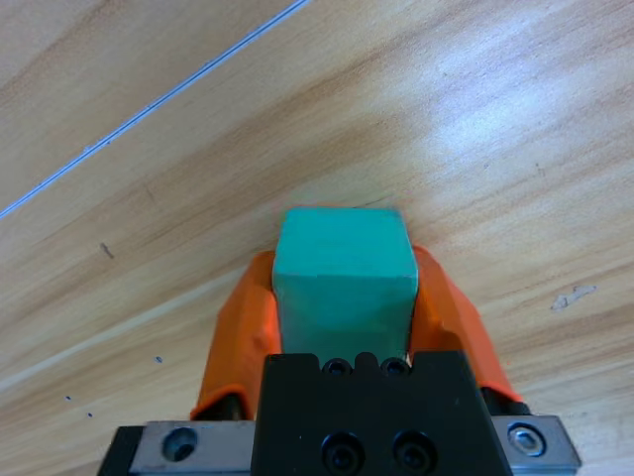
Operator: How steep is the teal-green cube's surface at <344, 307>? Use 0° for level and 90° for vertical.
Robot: 3 degrees
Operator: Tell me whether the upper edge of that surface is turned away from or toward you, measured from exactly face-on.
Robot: Toward
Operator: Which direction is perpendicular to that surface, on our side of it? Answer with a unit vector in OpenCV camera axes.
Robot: [-0.03, 0.48, -0.87]
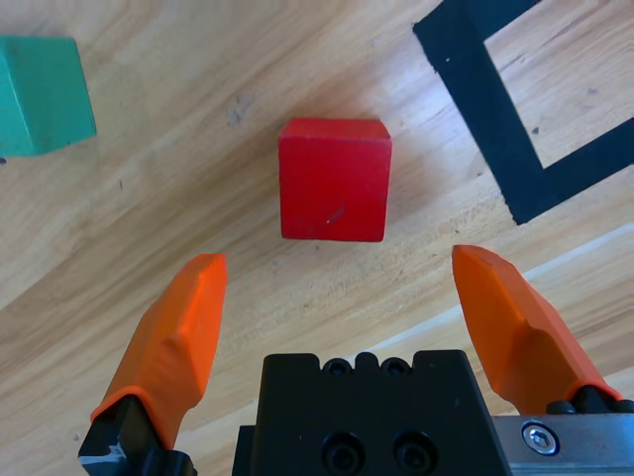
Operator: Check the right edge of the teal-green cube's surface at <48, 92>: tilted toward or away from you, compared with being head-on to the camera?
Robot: Away
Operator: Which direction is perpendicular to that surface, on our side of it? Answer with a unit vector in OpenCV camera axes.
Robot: [1.00, 0.02, -0.06]
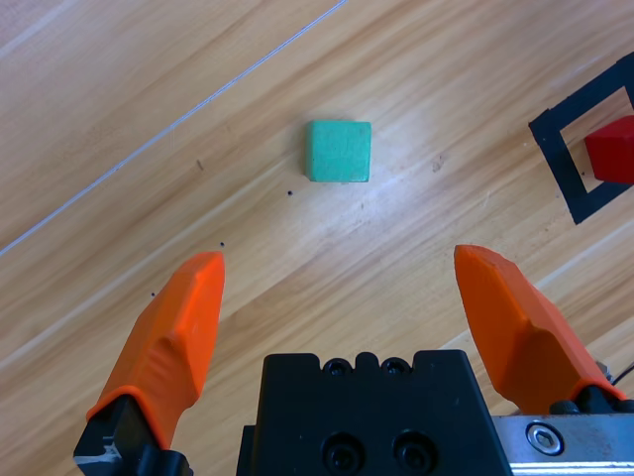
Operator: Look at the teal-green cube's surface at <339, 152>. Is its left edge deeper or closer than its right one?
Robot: Closer
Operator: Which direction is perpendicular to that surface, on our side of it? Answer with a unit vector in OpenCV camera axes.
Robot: [0.10, 0.24, -0.97]
